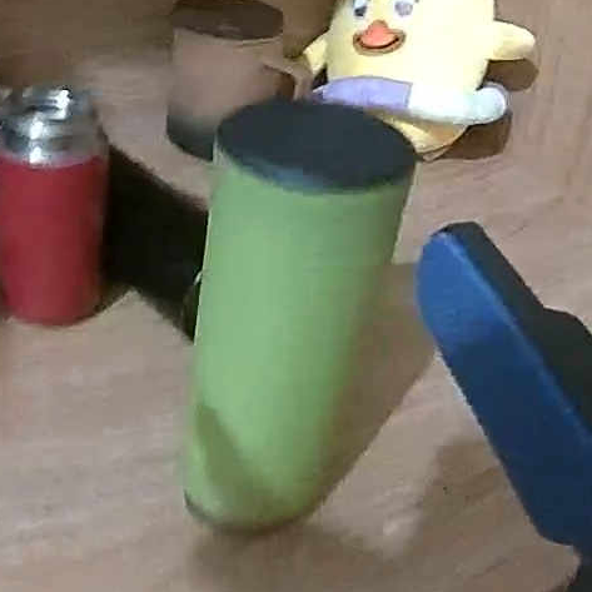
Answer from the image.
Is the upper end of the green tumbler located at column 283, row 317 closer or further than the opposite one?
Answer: closer
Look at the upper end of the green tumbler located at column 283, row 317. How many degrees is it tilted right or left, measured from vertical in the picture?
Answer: 9° right
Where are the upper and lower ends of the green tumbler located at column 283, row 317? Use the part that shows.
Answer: column 312, row 100 and column 241, row 531
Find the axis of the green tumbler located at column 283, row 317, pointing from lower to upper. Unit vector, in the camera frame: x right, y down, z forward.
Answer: [0.12, -0.81, -0.58]
